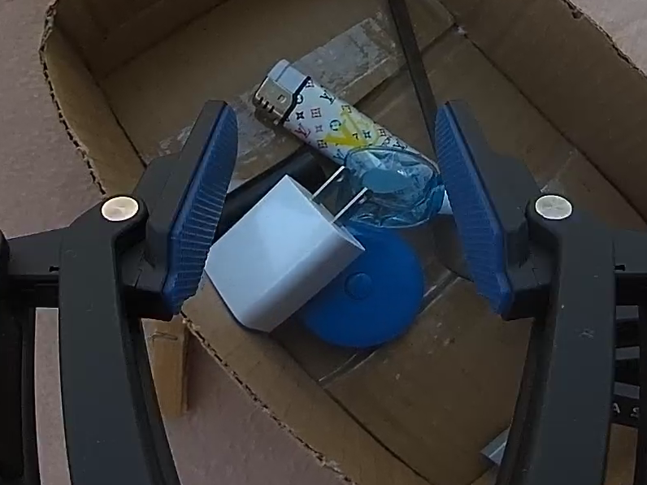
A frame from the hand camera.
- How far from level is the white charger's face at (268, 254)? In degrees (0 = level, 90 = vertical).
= 30°
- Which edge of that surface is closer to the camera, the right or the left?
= the right edge
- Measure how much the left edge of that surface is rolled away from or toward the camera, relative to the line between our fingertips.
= away from the camera by 25°
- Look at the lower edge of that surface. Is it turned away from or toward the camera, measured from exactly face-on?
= toward the camera
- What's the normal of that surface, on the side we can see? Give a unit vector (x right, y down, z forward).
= x=-0.43, y=-0.22, z=-0.88
